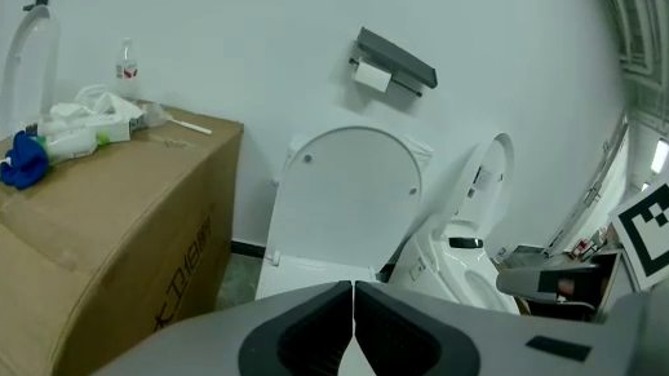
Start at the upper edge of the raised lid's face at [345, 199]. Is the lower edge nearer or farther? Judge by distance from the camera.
Farther.
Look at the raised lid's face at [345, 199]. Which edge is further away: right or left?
The right edge.
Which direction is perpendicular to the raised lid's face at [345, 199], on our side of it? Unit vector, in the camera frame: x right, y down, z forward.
[0.11, 0.41, -0.91]
